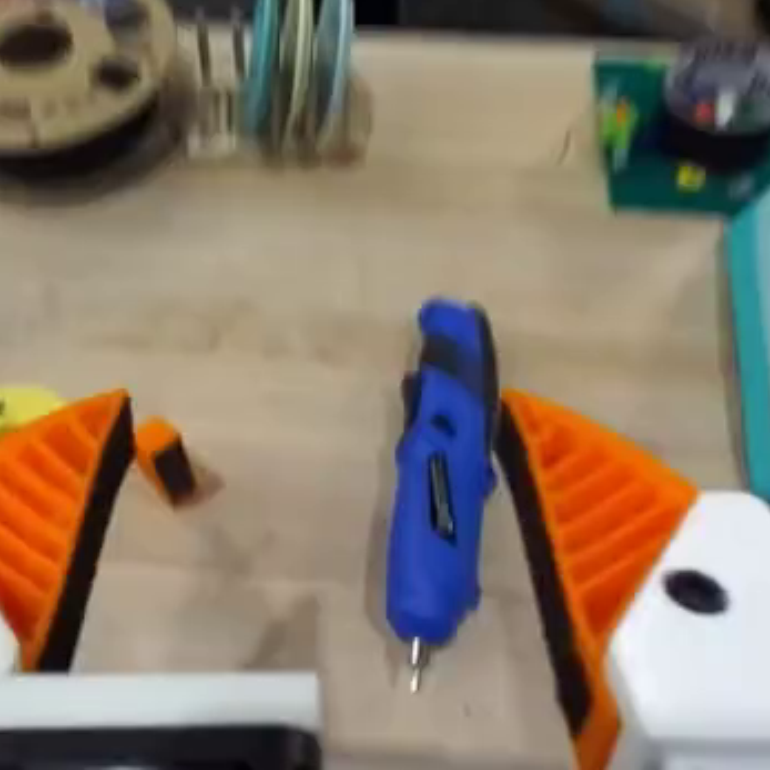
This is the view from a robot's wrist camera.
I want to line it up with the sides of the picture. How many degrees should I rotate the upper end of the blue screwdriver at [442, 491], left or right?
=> turn it left by 8°
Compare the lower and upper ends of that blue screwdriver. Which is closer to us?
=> lower
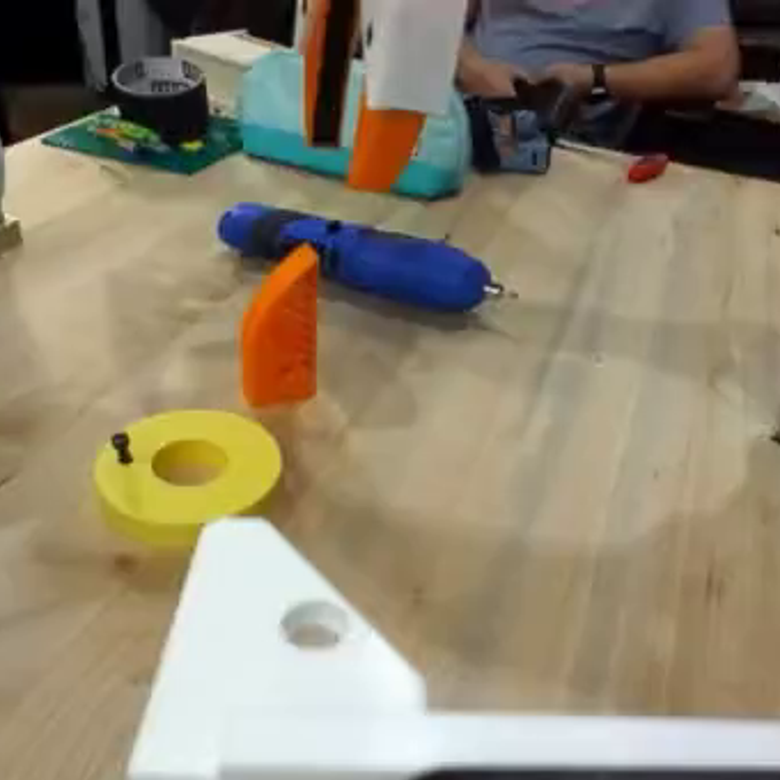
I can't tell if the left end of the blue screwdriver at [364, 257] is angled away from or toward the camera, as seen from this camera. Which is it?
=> away
